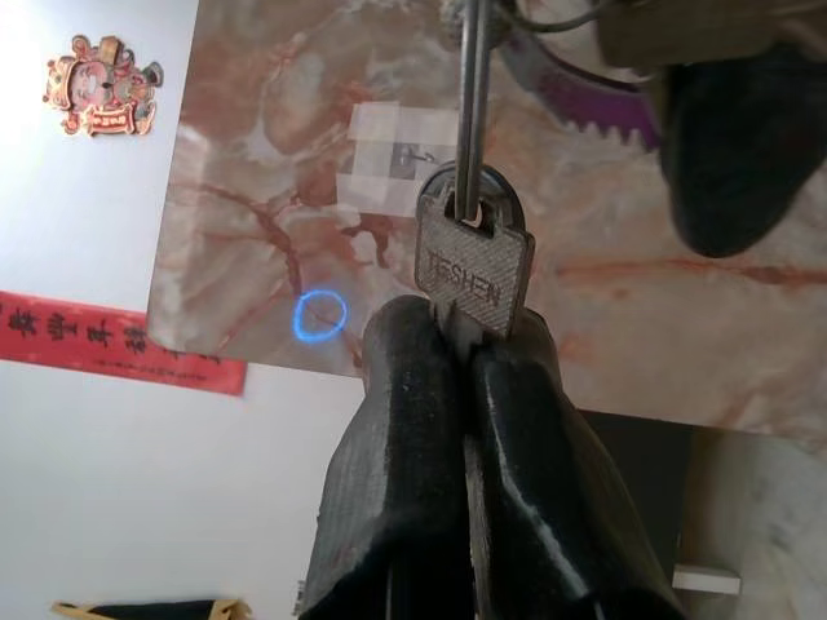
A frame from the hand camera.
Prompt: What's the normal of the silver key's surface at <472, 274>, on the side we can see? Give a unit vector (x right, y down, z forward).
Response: [-0.64, 0.24, -0.73]

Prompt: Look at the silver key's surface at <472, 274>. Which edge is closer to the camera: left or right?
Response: The right edge

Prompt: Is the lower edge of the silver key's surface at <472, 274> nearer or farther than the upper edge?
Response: Farther

